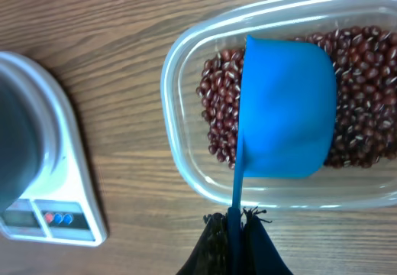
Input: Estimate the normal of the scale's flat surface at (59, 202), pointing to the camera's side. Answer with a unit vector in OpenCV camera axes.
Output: [-0.38, 0.33, -0.87]
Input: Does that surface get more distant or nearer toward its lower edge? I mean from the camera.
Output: more distant
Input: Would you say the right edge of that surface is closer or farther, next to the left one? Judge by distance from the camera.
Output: closer
